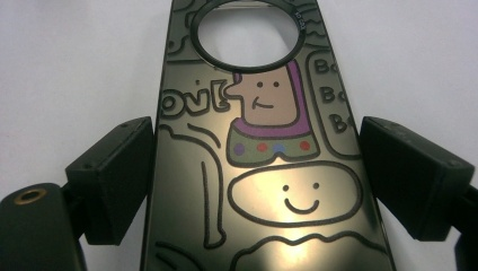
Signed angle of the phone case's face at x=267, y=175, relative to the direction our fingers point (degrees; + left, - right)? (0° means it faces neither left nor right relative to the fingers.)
3
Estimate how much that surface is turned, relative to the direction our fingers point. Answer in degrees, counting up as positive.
45
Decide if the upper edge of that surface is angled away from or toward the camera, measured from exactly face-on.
Away.
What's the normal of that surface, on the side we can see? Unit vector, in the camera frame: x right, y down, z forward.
x=-0.02, y=-0.45, z=-0.89
